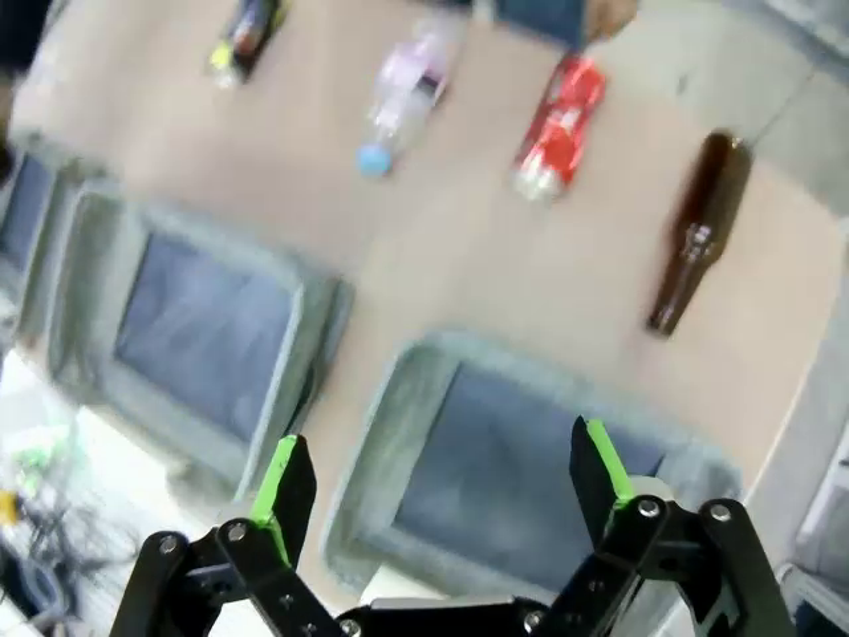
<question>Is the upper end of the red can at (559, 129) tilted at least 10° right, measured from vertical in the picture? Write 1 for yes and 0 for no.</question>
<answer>1</answer>
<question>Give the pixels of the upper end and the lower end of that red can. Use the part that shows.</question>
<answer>(588, 59) and (530, 199)</answer>
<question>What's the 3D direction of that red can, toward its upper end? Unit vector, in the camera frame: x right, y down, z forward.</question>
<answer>(0.39, -0.91, -0.11)</answer>
